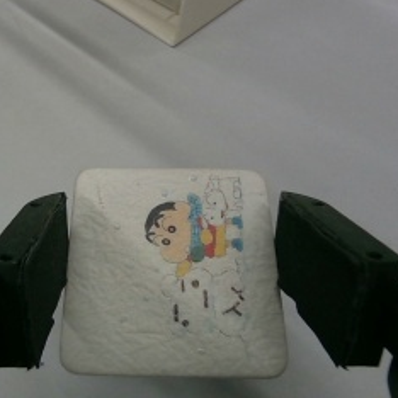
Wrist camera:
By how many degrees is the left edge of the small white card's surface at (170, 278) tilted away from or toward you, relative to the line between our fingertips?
3 degrees away
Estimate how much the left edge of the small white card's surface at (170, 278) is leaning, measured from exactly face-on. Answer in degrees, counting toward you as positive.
2
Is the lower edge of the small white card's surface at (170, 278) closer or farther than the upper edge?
closer
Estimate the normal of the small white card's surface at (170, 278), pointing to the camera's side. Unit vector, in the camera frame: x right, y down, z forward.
(0.11, -0.38, -0.92)
